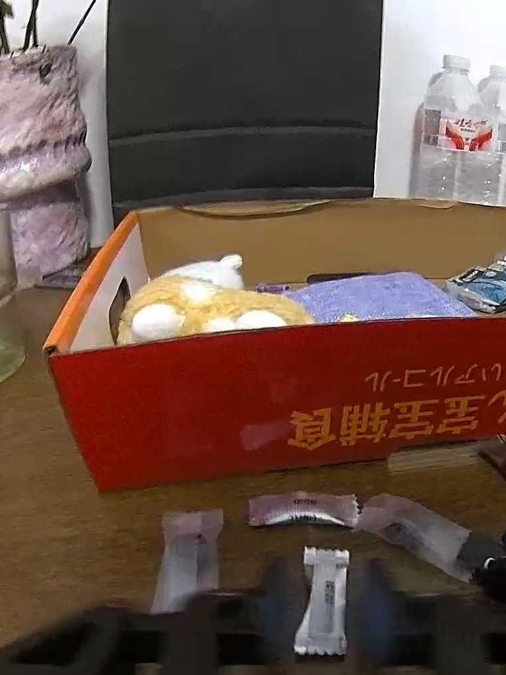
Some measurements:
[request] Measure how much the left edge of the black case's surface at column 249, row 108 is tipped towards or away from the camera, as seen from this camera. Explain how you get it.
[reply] Normal (right, down, forward): (0.09, 0.43, -0.90)
Result: towards by 4 deg
